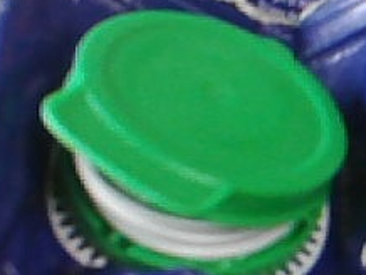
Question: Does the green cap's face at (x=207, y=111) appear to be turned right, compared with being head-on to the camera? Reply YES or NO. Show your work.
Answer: Normal (right, down, forward): [0.26, -0.65, -0.71]
Result: YES

